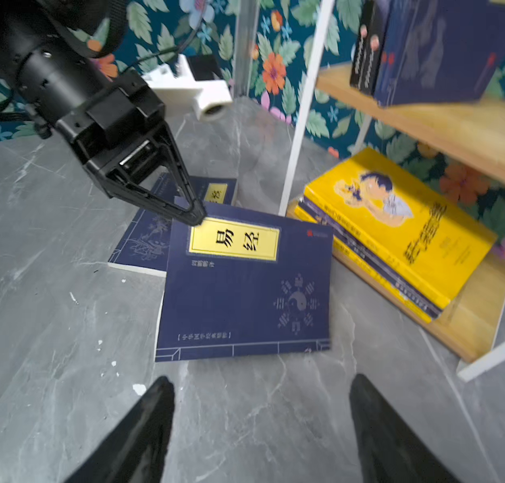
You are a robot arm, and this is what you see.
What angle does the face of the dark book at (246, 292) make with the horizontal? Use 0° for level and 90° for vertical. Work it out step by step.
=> Normal (right, down, forward): [0.31, -0.12, -0.94]
Up: [0.14, -0.68, -0.72]
Result: 36 degrees.
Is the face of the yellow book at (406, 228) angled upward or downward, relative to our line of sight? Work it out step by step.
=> Normal (right, down, forward): [0.06, -0.62, -0.78]
Result: Up.
